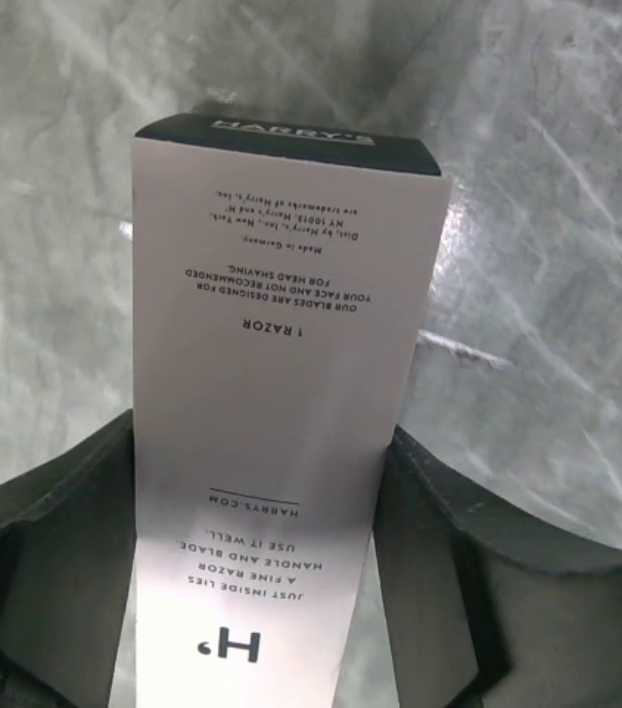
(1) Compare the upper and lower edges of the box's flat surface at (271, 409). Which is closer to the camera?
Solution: Upper
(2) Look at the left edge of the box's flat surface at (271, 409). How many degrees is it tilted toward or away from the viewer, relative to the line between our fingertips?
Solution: Away by 3 degrees
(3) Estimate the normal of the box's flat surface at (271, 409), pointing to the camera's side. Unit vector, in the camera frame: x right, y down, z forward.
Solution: (-0.03, 0.40, -0.92)
